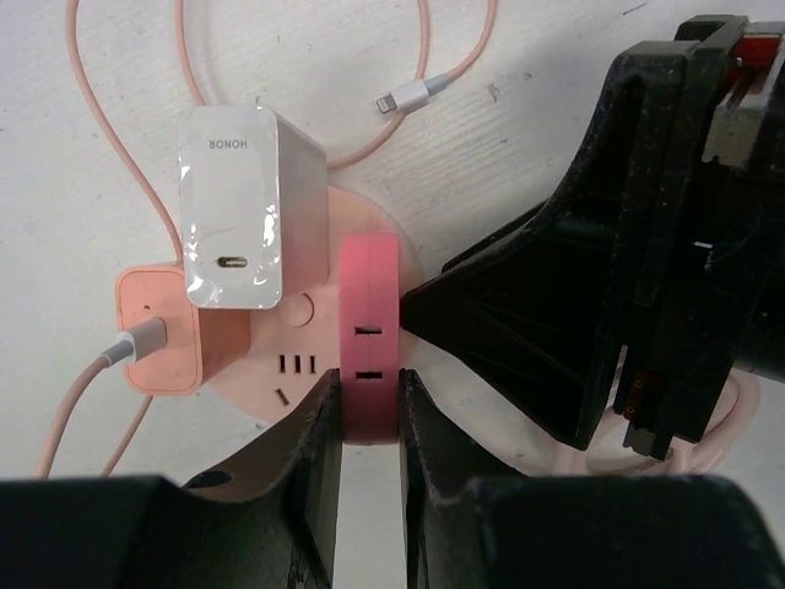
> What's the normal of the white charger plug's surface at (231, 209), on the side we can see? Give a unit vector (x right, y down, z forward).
(-0.09, 0.14, -0.99)
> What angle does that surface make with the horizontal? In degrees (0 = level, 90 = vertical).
0°
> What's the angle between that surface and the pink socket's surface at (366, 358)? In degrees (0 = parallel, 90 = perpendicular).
6°
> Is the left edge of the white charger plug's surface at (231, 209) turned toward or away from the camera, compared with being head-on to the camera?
away
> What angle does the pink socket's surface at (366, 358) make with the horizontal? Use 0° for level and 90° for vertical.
6°
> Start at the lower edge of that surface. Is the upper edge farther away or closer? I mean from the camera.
closer
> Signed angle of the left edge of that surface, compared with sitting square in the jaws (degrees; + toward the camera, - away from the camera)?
1
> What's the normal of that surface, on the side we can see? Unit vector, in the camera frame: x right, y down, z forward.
(0.02, 0.15, -0.99)
